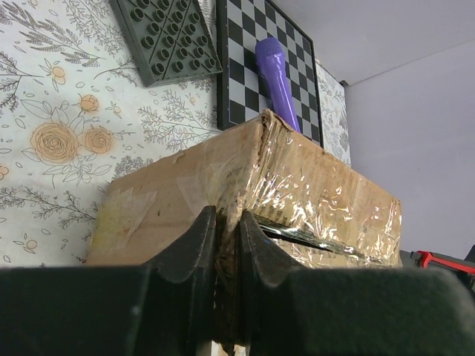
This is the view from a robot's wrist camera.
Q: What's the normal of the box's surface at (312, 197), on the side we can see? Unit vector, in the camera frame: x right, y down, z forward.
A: [0.65, -0.09, -0.76]
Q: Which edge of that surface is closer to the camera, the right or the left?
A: The left edge.
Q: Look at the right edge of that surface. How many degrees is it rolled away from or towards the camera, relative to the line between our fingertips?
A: Away from the camera by 40°.
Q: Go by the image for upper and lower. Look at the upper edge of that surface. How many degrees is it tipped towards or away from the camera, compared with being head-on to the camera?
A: Away from the camera by 4°.
